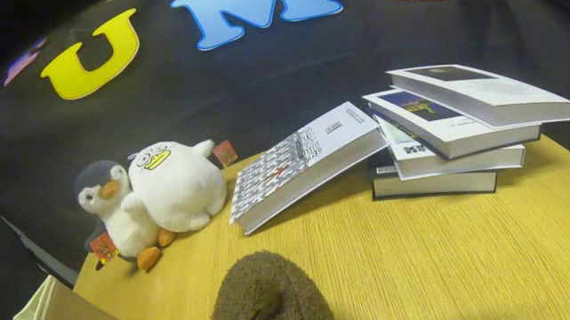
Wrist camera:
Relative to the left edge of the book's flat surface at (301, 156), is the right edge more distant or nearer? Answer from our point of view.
nearer
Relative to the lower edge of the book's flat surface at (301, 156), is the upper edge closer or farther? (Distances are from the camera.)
farther
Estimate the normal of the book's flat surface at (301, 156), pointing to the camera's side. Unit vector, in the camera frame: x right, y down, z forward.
(-0.65, -0.68, -0.35)
